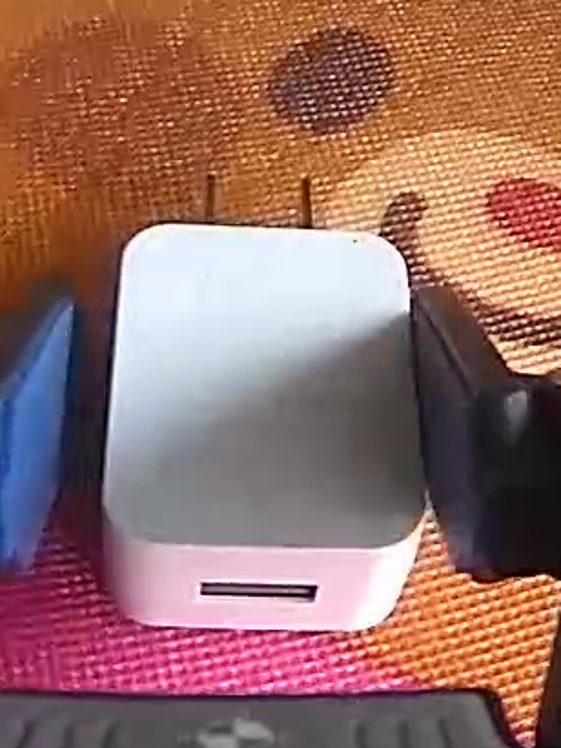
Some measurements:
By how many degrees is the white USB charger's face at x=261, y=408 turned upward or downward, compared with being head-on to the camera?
Up by 25°
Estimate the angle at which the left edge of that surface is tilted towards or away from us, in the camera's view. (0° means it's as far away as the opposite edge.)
Towards by 2°
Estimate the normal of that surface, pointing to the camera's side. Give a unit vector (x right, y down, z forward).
x=0.04, y=-0.45, z=-0.89
